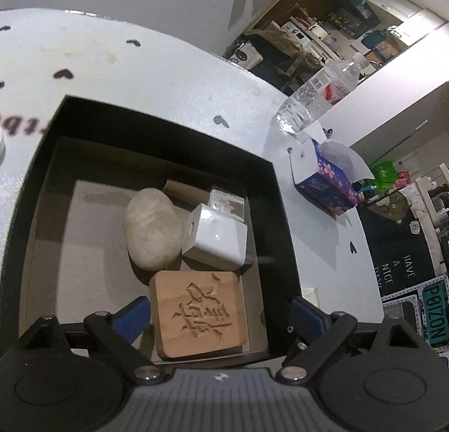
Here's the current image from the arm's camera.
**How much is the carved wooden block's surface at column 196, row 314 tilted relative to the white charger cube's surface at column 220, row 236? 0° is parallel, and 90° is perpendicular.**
1 degree

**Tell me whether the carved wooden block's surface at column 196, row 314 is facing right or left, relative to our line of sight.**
right

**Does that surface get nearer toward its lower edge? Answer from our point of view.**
yes

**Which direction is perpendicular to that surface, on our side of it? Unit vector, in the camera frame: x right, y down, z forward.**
(0.56, -0.45, -0.70)

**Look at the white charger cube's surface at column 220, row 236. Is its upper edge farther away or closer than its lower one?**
farther away

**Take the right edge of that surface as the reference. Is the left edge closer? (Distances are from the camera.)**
yes

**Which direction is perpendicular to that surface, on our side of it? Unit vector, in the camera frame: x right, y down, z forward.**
(0.56, -0.44, -0.70)

